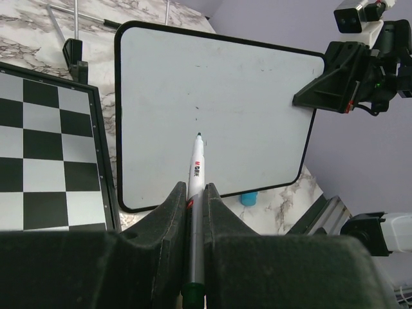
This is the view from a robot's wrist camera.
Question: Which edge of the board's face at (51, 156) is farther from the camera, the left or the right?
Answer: Right

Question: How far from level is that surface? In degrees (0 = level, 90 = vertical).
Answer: 2°

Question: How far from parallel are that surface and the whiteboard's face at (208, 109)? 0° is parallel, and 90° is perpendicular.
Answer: 54°

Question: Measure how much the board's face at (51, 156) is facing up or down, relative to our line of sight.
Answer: 31° up

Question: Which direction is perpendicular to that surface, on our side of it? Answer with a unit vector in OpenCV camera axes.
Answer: x=0.62, y=-0.51, z=-0.59

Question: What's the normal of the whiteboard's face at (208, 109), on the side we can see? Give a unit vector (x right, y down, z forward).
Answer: x=0.48, y=0.37, z=-0.79

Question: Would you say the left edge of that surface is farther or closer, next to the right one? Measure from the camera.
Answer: Closer

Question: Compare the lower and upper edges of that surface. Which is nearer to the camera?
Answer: Upper

